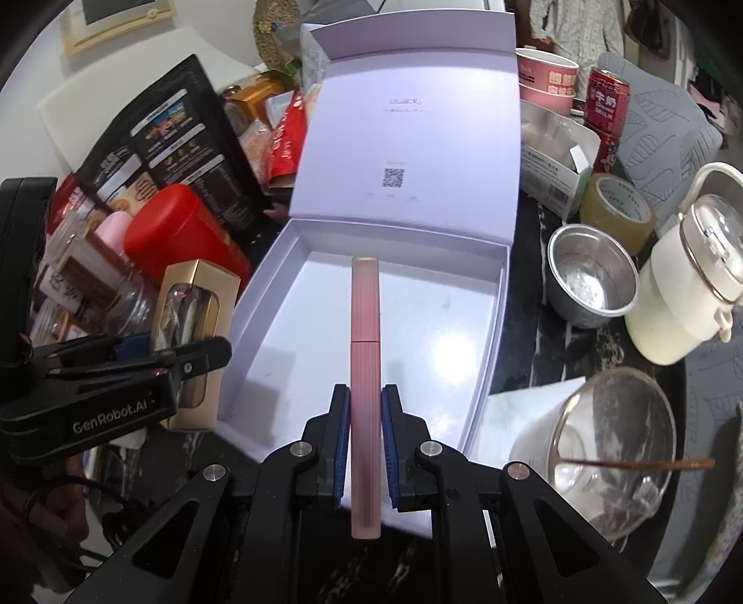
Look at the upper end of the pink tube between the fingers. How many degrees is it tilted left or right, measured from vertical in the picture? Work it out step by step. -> Ends: upper [364, 258]; lower [367, 538]
Result: left by 1 deg
